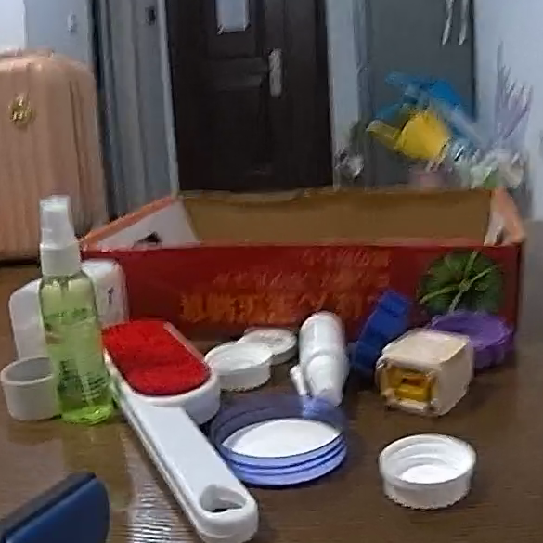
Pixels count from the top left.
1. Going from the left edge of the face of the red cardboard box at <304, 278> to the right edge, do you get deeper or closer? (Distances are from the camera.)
Closer.
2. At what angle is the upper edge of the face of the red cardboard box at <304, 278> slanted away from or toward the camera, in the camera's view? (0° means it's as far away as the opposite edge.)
Toward the camera by 20 deg.
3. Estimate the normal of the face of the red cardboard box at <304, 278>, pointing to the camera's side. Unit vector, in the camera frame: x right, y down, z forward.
x=-0.22, y=0.32, z=-0.92
